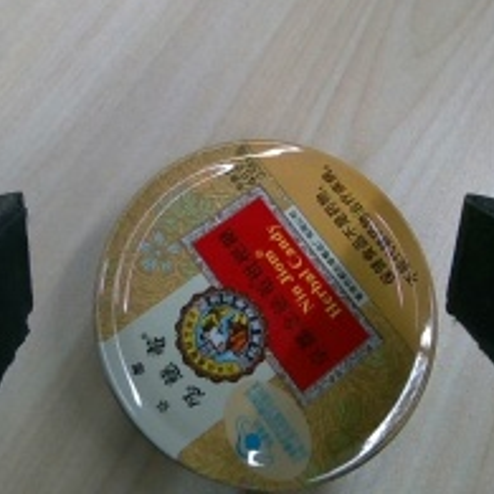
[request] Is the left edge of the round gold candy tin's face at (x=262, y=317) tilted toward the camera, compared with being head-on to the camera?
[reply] Yes.
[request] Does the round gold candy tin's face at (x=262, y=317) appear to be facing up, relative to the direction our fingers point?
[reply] Yes.
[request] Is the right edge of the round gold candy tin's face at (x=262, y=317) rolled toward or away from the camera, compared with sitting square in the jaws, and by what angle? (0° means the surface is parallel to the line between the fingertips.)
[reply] 3° away.
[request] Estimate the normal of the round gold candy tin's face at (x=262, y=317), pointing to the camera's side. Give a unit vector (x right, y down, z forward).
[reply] [0.15, -0.19, -0.97]
